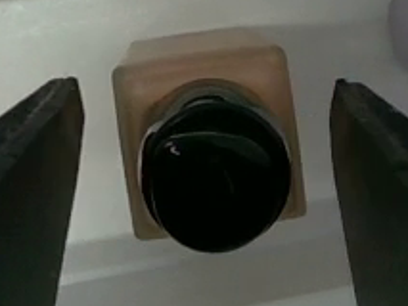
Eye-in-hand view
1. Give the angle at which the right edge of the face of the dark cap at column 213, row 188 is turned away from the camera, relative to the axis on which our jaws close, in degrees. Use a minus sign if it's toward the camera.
2
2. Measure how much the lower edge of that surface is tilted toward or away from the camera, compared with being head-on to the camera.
17° away
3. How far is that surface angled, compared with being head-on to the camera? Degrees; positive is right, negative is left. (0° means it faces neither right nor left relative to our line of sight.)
2
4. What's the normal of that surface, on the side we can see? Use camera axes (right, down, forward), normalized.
x=0.02, y=0.25, z=-0.97
